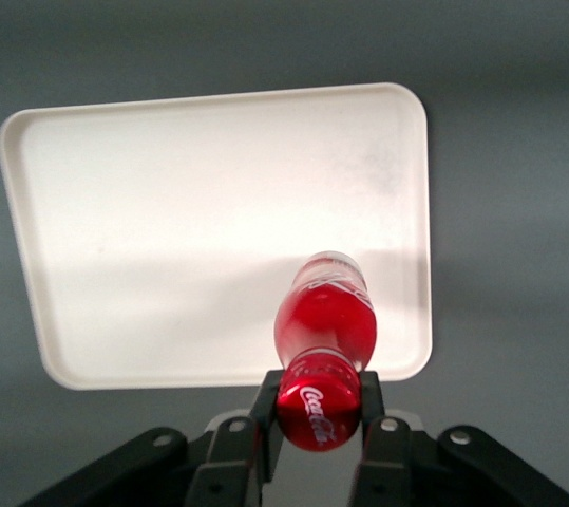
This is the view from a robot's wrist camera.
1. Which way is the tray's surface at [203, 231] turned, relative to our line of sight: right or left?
Left.
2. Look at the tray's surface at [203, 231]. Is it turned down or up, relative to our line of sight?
Down.
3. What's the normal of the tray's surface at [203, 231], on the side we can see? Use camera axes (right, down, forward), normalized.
x=-0.17, y=0.18, z=-0.97
